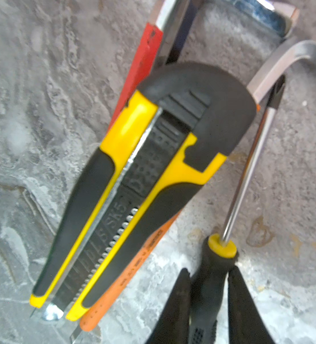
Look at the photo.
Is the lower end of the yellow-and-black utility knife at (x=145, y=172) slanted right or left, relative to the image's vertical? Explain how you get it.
Ends: lower (x=37, y=313); upper (x=225, y=66)
Result: Left
